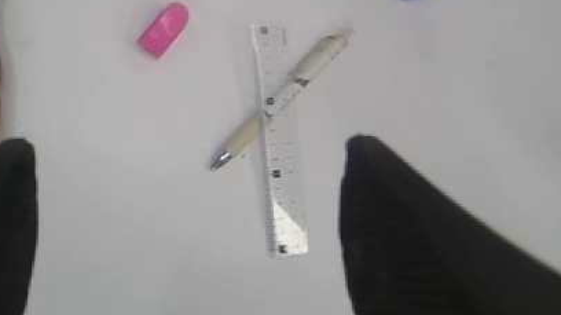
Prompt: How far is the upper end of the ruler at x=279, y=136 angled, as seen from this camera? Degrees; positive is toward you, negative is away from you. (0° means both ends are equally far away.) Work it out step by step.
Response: Ends: upper x=267, y=24; lower x=291, y=256
Axis, lower to upper (right, down, forward): x=-0.08, y=-0.99, z=-0.08
Result: 3

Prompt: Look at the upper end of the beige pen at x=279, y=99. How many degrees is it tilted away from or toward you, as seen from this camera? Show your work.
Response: Ends: upper x=347, y=30; lower x=211, y=169
Axis, lower to upper (right, down, forward): x=0.67, y=-0.70, z=0.22
Result: away by 17 degrees

